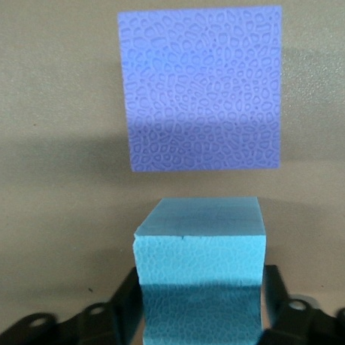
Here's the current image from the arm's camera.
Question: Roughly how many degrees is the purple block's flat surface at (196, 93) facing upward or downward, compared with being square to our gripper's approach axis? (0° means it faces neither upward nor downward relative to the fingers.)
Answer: down by 6°

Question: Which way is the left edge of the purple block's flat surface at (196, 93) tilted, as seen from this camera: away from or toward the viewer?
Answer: away

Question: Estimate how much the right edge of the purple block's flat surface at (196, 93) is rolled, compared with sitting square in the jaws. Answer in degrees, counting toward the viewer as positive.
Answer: 4

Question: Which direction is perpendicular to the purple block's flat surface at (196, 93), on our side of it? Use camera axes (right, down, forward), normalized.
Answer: (-0.23, 0.19, -0.96)

